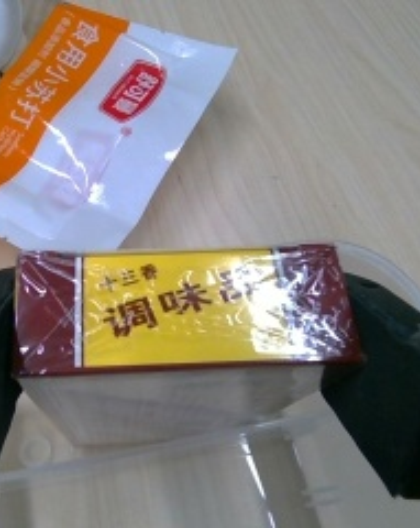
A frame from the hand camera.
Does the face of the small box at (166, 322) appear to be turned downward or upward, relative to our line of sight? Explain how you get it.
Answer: Normal (right, down, forward): x=0.18, y=-0.43, z=-0.88
Result: Upward
